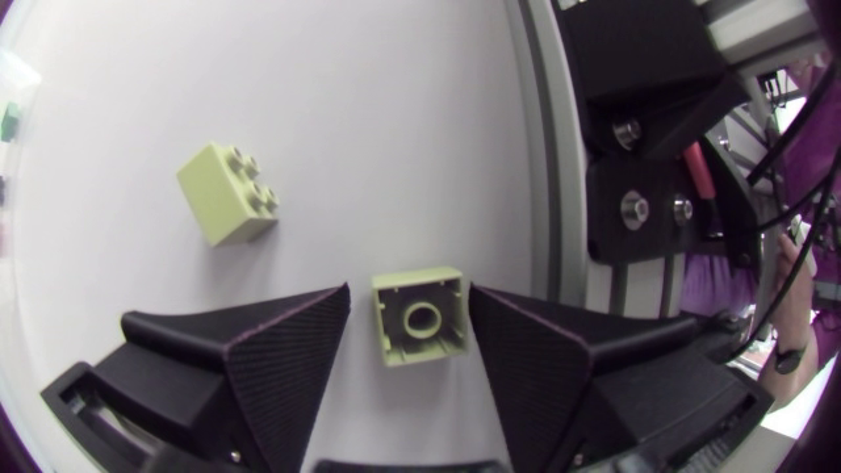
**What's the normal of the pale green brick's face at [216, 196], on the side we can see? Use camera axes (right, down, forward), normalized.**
[0.17, 0.06, -0.98]

